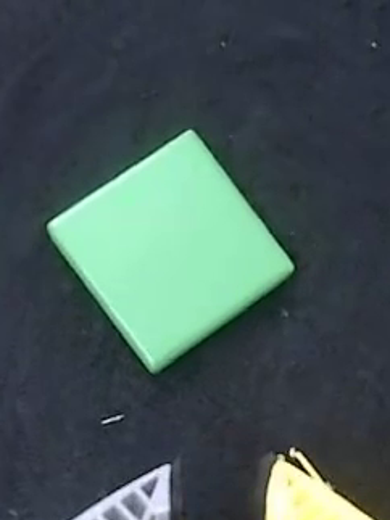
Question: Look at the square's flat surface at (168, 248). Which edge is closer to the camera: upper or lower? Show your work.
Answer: Normal (right, down, forward): x=0.07, y=-0.24, z=-0.97
Result: lower

